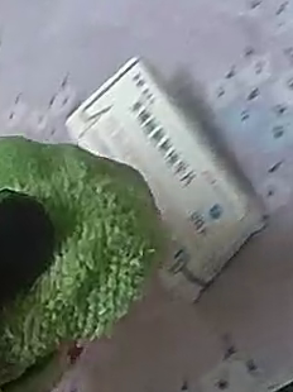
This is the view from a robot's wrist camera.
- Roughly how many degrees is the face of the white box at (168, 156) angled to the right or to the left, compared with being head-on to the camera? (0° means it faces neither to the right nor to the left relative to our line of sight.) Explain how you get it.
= Normal (right, down, forward): [-0.50, -0.37, -0.78]
Result: 31 degrees to the left.
